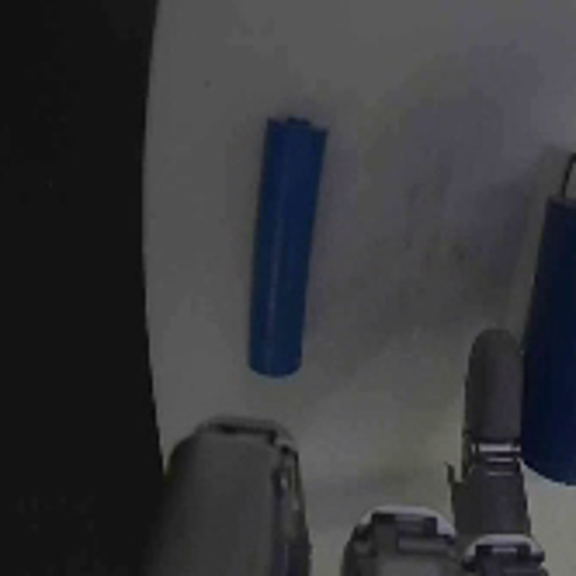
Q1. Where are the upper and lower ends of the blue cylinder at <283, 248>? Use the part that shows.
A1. <298, 119> and <275, 376>

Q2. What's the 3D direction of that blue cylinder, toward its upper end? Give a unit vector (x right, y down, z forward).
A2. x=0.08, y=-0.95, z=-0.31

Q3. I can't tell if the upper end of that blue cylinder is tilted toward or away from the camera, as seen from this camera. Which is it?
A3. toward the camera

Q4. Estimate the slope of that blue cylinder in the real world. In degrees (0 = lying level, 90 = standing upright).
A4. 1 degree

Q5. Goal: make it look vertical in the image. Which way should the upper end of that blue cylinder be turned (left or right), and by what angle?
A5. turn it 5 degrees left

